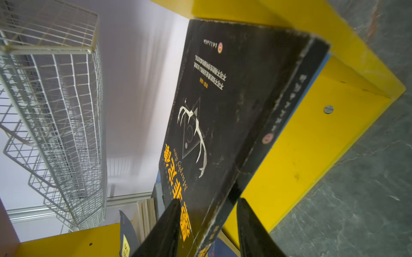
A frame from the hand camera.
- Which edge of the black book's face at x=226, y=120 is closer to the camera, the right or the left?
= Right.
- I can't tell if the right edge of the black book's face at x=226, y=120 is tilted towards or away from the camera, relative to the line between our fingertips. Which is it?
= Towards.
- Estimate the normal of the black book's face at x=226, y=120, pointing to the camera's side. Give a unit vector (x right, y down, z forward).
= [-0.87, -0.06, -0.49]
